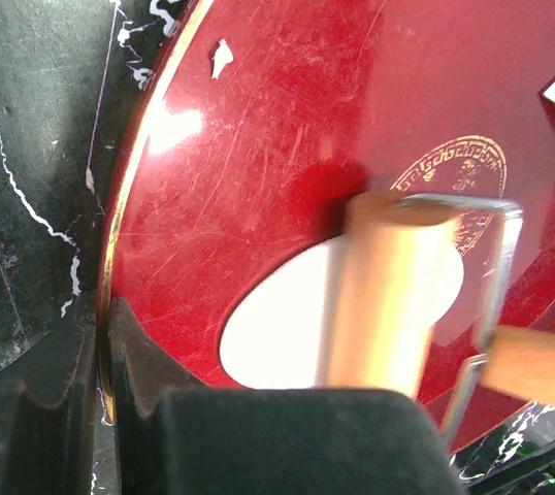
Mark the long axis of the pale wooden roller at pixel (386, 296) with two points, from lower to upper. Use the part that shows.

(366, 398) and (407, 194)

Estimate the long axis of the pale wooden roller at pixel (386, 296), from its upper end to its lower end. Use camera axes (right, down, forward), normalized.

x=-0.06, y=0.91, z=0.41

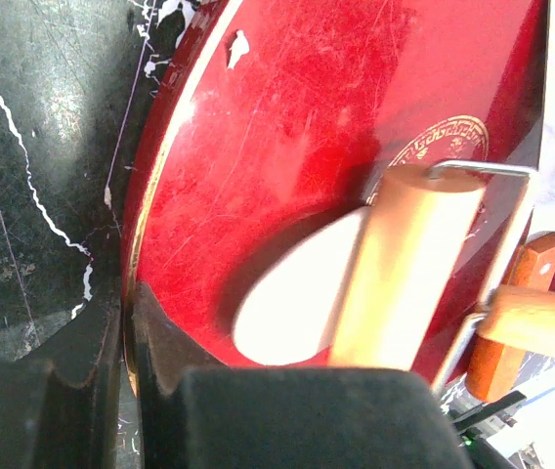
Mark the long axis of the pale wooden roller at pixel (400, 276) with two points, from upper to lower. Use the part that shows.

(441, 166) and (360, 379)

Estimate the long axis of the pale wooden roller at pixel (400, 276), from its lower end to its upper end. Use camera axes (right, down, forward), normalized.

x=0.17, y=-0.89, z=-0.42

